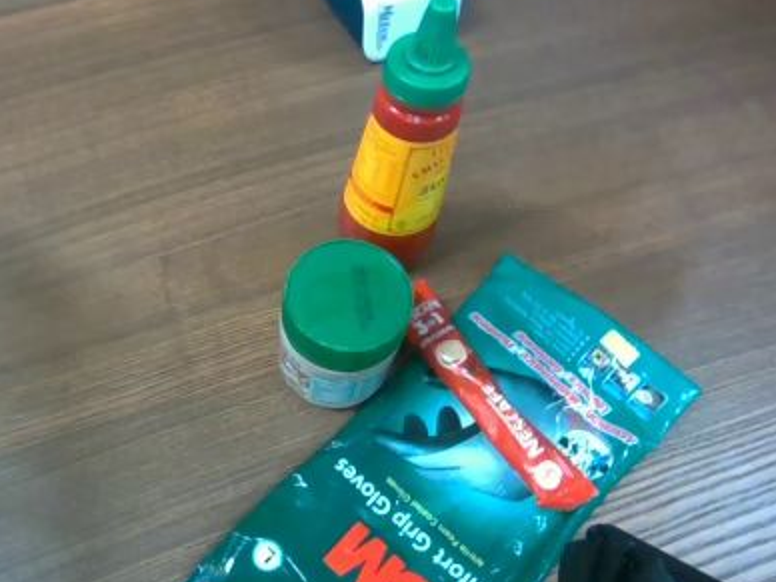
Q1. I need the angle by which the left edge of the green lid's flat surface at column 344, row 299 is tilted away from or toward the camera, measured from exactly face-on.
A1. 6° toward the camera

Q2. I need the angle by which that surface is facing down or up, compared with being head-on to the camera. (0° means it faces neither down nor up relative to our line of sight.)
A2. 28° up

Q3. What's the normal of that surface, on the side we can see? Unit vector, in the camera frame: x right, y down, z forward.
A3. x=0.15, y=-0.48, z=-0.86

